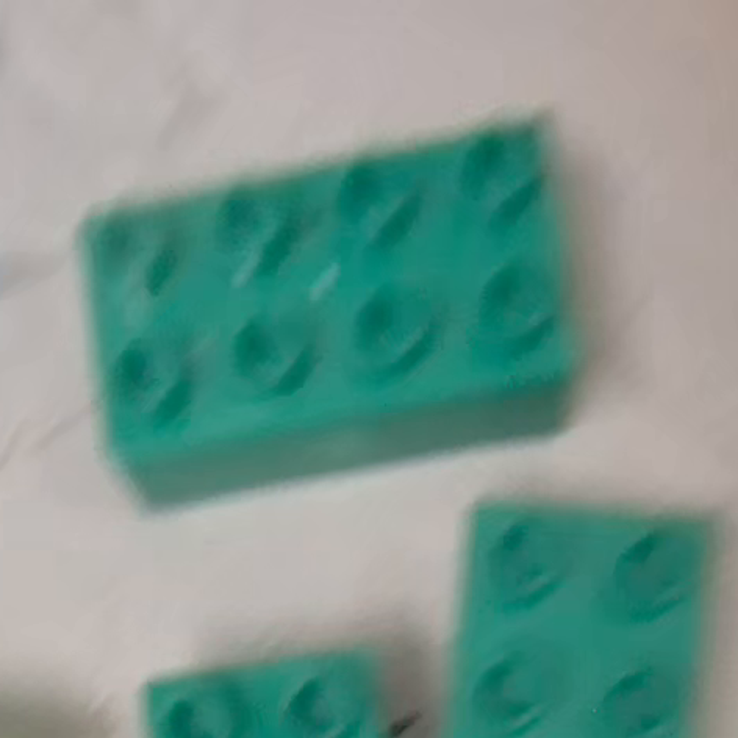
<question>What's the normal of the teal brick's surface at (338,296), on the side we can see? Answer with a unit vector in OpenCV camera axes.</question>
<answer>x=-0.07, y=-0.43, z=-0.90</answer>
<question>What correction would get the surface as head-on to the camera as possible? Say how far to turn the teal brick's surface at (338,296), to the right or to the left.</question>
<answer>Turn it 6° right</answer>
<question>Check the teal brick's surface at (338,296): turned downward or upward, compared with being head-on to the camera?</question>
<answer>Up</answer>
